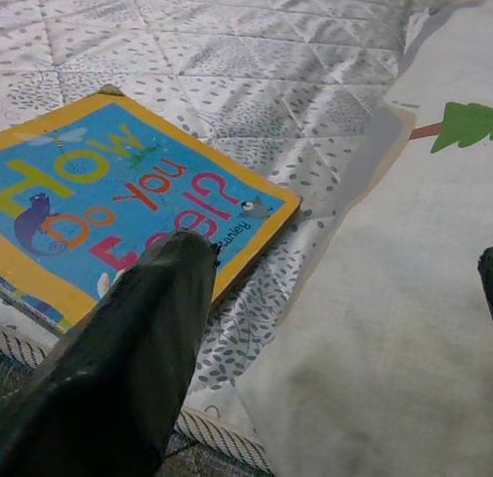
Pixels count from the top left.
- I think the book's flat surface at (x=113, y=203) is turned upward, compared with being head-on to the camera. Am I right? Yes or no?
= Yes
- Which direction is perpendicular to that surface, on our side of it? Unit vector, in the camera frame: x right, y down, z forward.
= [0.16, -0.65, -0.74]
